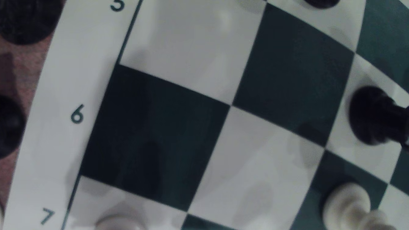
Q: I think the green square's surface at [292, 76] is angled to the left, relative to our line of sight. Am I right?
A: No
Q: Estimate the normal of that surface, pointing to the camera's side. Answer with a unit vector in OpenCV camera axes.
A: x=0.14, y=0.13, z=-0.98
